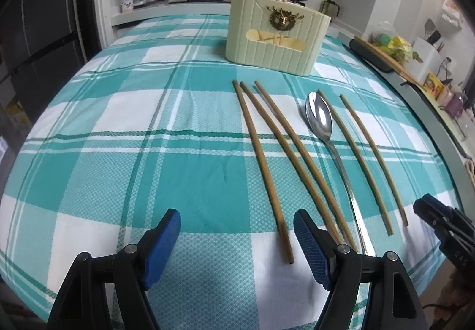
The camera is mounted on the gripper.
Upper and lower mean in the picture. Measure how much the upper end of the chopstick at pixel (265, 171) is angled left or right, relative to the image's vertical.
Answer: Left by 17°.
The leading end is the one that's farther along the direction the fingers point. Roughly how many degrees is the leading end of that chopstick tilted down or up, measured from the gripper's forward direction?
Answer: Up by 40°.
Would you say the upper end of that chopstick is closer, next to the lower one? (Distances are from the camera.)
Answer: No.
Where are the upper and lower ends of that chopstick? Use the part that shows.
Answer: (234, 79) and (291, 263)
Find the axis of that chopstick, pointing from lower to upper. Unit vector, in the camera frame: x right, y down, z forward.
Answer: [-0.19, -0.82, 0.55]
